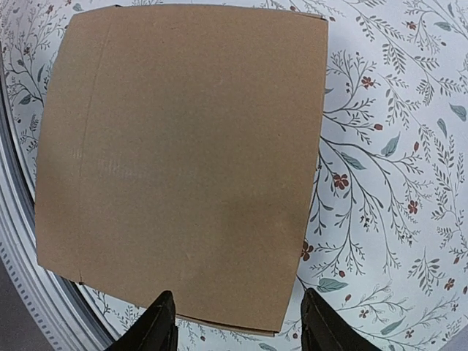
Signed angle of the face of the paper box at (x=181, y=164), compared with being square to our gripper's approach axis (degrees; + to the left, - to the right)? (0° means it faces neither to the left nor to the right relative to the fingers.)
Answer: 4
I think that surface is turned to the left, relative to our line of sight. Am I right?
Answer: Yes.
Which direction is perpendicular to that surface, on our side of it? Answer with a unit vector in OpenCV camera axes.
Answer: x=-0.07, y=0.03, z=-1.00
